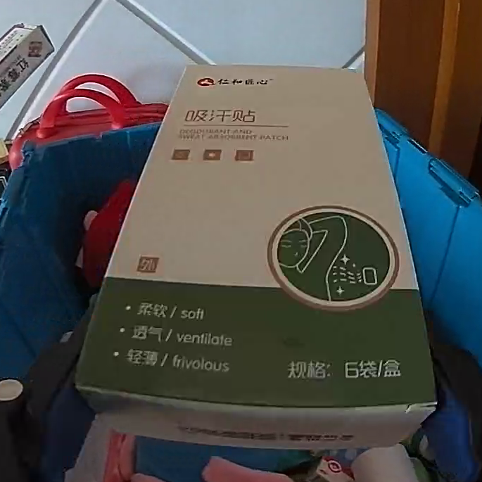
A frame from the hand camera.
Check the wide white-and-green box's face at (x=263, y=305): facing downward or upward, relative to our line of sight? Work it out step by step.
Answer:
Normal (right, down, forward): x=-0.04, y=-0.63, z=-0.78
Result: up
